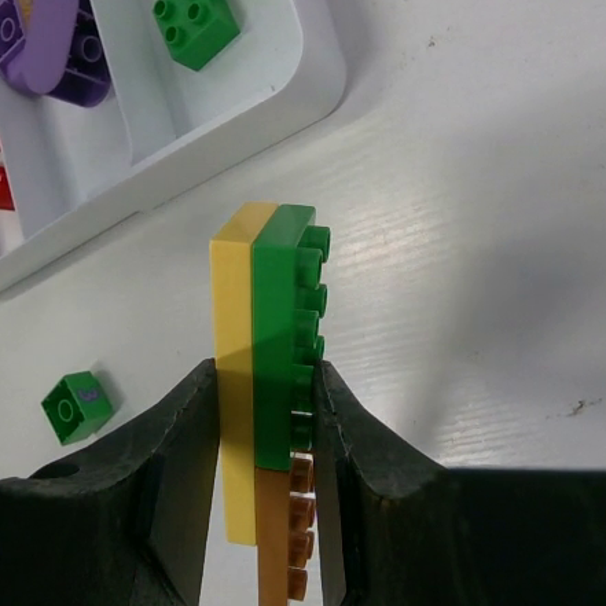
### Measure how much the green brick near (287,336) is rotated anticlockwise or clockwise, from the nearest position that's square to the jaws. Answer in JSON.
{"direction": "clockwise", "degrees": 4}

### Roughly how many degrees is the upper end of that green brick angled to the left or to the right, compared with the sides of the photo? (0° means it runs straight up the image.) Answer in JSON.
{"direction": "right", "degrees": 3}

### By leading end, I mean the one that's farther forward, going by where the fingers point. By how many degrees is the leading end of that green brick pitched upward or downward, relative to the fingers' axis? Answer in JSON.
{"direction": "up", "degrees": 60}

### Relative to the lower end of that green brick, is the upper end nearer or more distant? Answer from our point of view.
Nearer.

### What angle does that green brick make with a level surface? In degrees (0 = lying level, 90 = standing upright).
12 degrees.

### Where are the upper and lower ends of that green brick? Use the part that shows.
(295,205) and (279,470)

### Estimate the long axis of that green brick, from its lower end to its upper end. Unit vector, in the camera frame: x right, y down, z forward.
(0.06, -0.94, -0.34)

